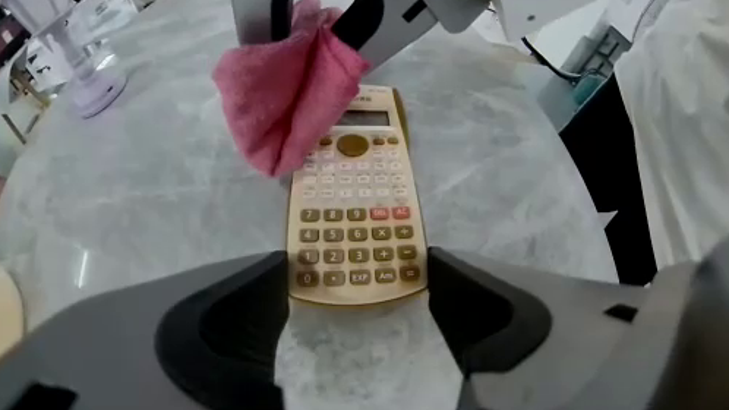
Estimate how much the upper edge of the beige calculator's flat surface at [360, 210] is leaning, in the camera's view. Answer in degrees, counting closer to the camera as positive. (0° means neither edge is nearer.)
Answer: -17
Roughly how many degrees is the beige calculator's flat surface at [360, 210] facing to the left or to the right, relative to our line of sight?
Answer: Right by 6 degrees.
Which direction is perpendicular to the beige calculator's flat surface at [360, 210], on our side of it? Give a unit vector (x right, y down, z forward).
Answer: x=0.12, y=-0.32, z=-0.94
